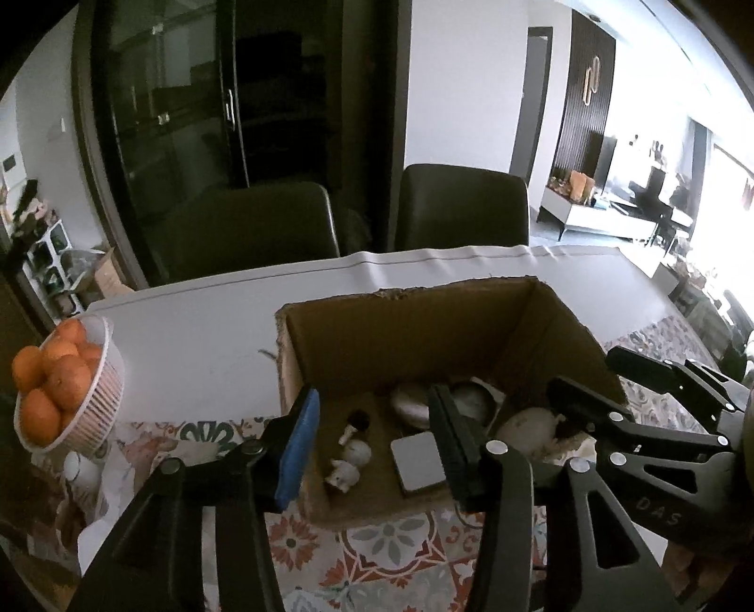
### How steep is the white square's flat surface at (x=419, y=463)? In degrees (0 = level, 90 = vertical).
2 degrees

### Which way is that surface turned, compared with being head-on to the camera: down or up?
up

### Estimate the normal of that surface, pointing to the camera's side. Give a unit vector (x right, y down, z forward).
x=-0.01, y=-0.75, z=-0.67

